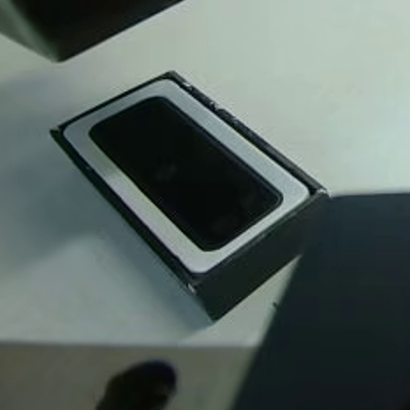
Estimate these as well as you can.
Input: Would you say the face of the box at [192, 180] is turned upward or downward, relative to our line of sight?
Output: Up
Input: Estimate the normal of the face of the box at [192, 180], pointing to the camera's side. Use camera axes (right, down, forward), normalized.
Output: x=-0.29, y=-0.63, z=-0.73
